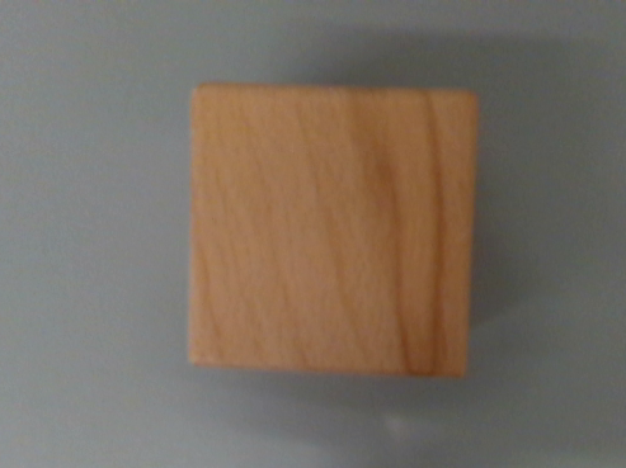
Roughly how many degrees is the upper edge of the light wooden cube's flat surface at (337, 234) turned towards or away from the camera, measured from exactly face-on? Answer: away by 2°
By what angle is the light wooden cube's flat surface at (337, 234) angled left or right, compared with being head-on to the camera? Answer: left by 2°
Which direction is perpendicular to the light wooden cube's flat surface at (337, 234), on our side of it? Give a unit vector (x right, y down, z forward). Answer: x=-0.07, y=-0.03, z=-1.00
